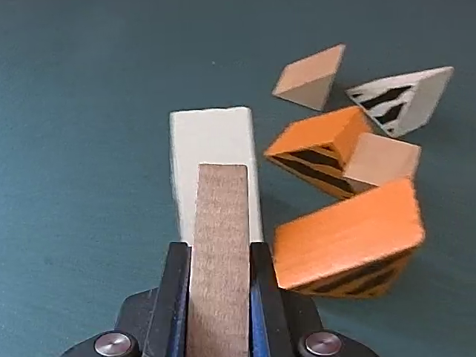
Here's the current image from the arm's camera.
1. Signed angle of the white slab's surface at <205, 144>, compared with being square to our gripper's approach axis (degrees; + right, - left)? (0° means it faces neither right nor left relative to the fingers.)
7
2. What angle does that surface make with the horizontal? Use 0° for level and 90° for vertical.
42°
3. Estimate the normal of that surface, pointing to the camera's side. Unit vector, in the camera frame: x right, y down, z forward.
[0.16, 0.04, -0.99]
